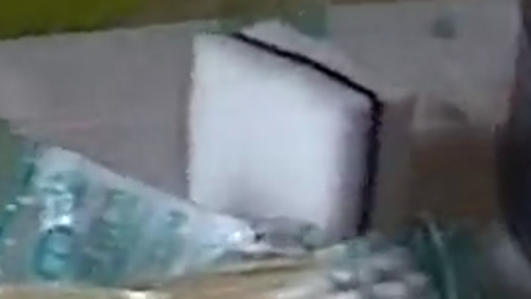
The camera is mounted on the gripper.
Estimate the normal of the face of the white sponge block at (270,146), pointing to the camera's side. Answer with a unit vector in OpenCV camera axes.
x=-0.73, y=0.19, z=-0.66

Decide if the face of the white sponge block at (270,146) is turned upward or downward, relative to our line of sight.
down

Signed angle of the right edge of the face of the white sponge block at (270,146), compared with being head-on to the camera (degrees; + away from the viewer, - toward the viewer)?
-48

